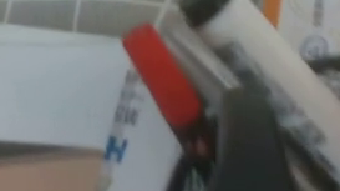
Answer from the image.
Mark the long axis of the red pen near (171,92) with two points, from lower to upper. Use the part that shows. (210,158) and (134,28)
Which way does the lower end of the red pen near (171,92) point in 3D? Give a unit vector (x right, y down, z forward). (0.47, 0.81, 0.35)
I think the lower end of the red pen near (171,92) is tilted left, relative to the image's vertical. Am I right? no
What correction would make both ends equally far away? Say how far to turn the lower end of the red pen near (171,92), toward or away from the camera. turn it 20 deg toward the camera
